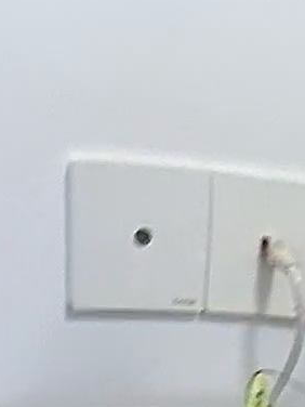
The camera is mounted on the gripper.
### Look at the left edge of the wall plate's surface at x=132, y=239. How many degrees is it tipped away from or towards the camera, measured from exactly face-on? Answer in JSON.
{"direction": "towards", "degrees": 21}

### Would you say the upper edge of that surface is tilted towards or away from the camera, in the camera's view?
towards

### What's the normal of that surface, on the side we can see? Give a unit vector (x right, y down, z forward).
[0.37, 0.15, -0.91]

